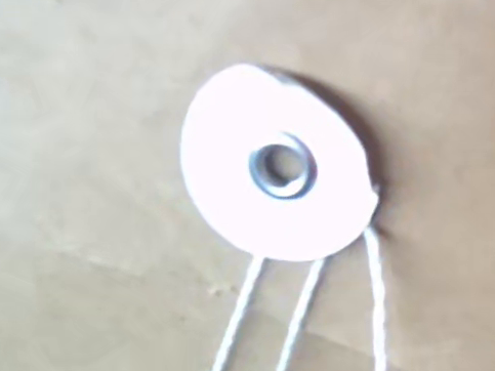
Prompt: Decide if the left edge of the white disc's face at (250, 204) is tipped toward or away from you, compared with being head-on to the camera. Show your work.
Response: Normal (right, down, forward): x=-0.34, y=0.47, z=-0.81
Result: away

